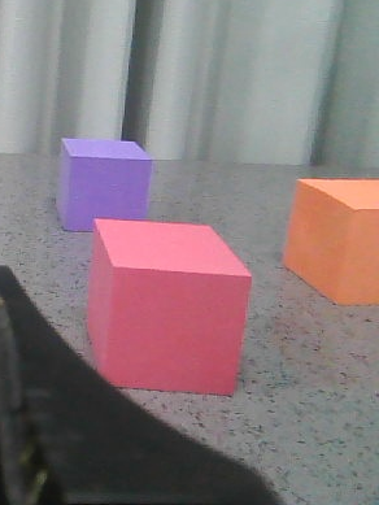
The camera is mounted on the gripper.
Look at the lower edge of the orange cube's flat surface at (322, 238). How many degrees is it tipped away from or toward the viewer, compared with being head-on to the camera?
4° away from the viewer
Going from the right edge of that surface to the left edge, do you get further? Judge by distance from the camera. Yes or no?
yes
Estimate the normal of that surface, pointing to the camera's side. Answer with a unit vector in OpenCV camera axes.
[-0.92, 0.03, -0.38]
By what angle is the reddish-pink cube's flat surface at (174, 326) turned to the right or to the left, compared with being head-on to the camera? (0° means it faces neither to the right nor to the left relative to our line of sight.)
12° to the right
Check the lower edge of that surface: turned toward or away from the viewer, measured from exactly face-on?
away from the viewer
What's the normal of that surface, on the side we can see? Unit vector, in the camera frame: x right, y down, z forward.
[0.20, 0.40, -0.89]
